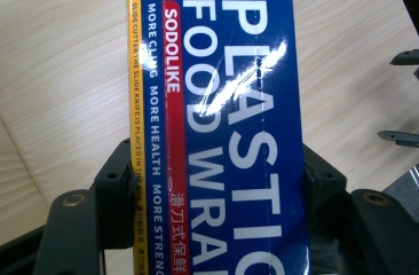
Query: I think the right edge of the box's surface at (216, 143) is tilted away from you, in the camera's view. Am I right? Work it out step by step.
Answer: Normal (right, down, forward): (0.12, -0.07, -0.99)
Result: Yes.
